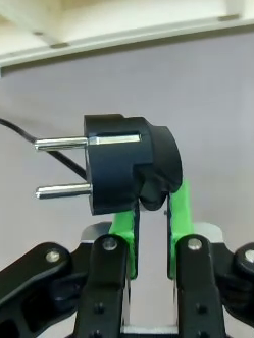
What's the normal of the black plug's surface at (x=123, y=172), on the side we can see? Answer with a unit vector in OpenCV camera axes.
(0.06, 0.26, -0.96)
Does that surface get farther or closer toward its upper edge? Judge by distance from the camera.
closer
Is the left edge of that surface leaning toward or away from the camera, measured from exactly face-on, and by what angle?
toward by 3 degrees
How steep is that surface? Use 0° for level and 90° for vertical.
24 degrees
